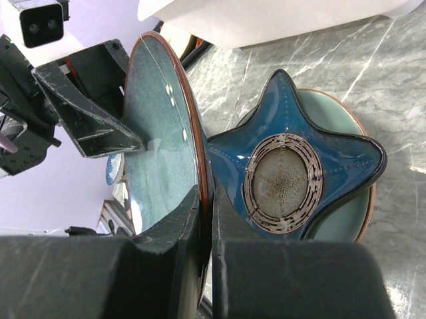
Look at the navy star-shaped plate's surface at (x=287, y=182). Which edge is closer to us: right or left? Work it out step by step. Normal (right, down, forward): [-0.80, -0.18, -0.58]
Result: Right.
